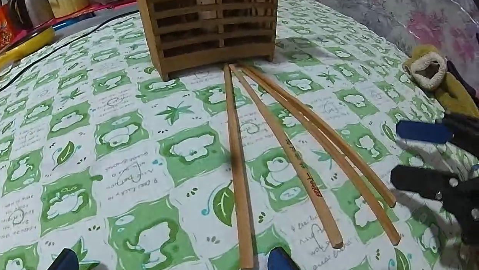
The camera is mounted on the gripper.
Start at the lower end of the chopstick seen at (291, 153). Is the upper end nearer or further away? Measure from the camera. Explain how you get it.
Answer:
Ends: upper (230, 65); lower (339, 248)
Axis, lower to upper (right, down, forward): x=-0.32, y=-0.64, z=0.70
Result: further away
